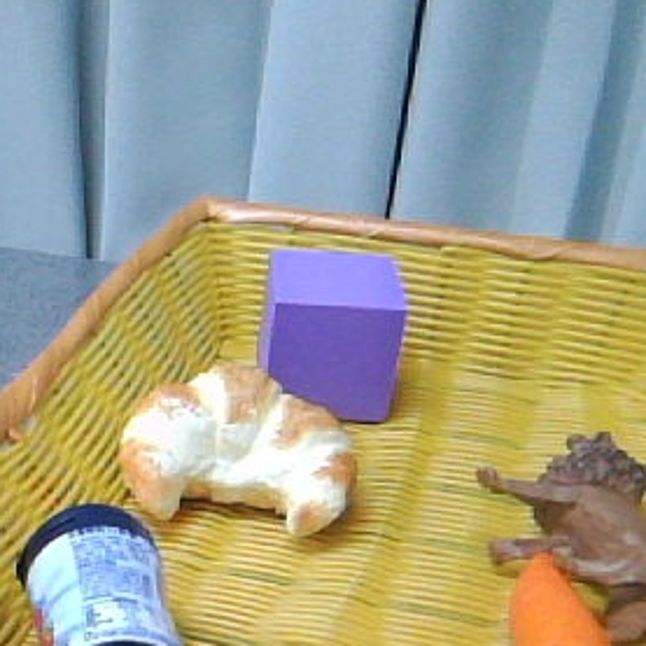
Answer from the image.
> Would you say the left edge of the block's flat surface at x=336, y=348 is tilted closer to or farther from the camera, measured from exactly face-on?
closer to the camera
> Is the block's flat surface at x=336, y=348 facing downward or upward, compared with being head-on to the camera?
downward
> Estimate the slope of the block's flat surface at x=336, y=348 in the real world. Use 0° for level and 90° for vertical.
86°
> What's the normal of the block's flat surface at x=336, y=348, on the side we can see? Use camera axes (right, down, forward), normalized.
(0.12, 0.47, -0.88)
